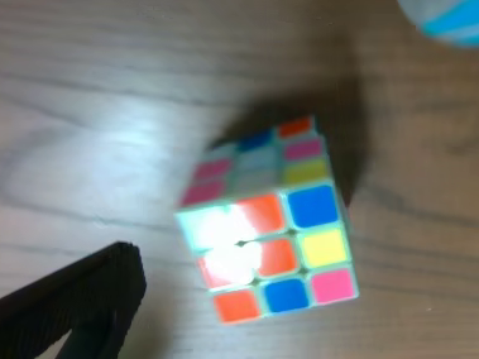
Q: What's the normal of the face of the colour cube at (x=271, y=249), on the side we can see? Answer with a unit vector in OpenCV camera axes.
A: [-0.14, 0.47, -0.87]
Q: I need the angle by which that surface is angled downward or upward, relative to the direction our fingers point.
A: 3 degrees upward.
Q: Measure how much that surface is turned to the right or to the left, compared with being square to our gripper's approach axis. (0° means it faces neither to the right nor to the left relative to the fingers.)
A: 4 degrees to the right.
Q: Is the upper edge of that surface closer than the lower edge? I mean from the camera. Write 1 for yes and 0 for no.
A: 1
